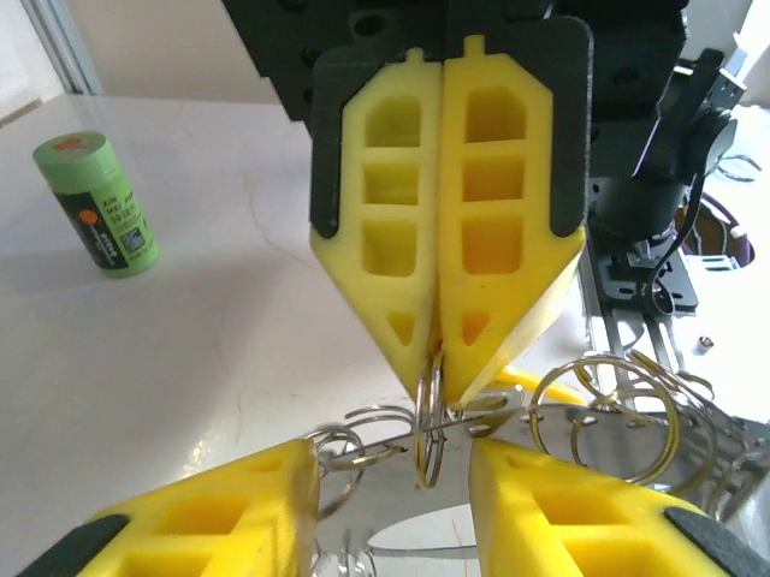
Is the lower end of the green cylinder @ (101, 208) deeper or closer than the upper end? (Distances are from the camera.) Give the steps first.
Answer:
Ends: lower (135, 274); upper (63, 135)
Axis, upper to lower (right, down, forward): (0.04, 0.74, 0.68)
Result: Deeper.
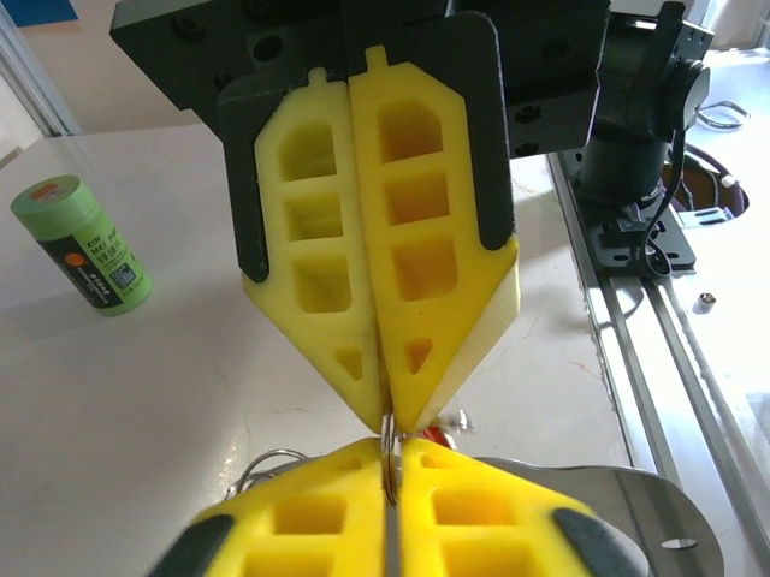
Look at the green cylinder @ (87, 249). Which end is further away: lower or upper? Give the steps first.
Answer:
Ends: upper (37, 183); lower (131, 309)
Axis, lower to upper (right, down, forward): (-0.15, -0.71, -0.69)
Result: The lower end.
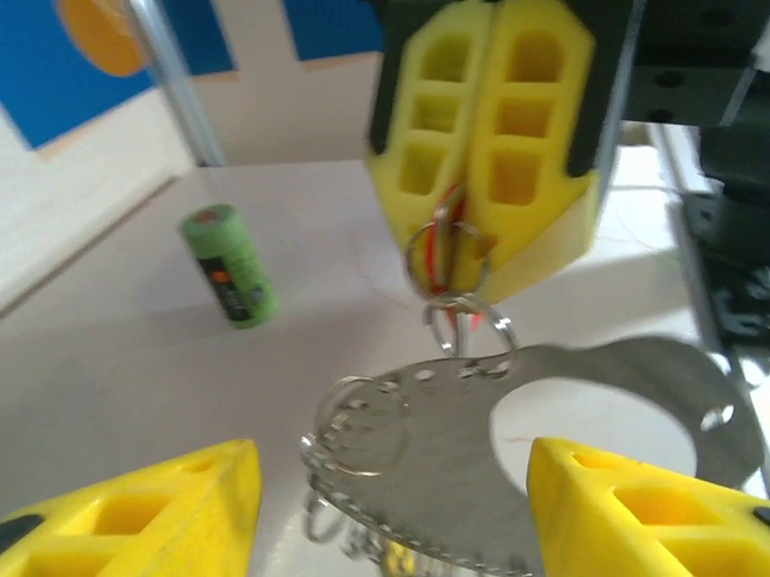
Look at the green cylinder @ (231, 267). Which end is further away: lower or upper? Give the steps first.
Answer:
Ends: upper (203, 208); lower (259, 323)
Axis, lower to upper (right, down, forward): (-0.21, -0.79, -0.58)
Result: The lower end.
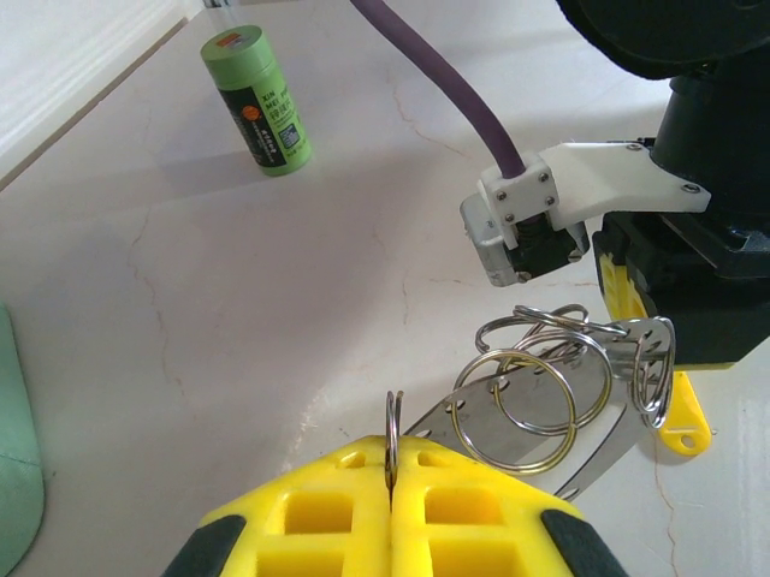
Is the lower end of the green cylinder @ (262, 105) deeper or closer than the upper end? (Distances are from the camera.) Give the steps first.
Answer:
Ends: lower (293, 171); upper (226, 30)
Axis, upper to lower (right, down, forward): (0.24, 0.61, 0.76)
Result: Deeper.
